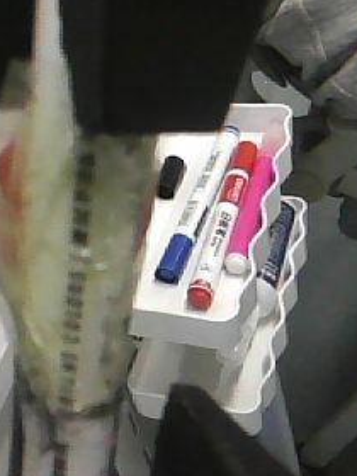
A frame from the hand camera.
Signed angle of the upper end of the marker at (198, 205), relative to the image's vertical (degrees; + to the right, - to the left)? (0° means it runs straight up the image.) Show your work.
Ends: upper (234, 126); lower (164, 282)
Result: 24

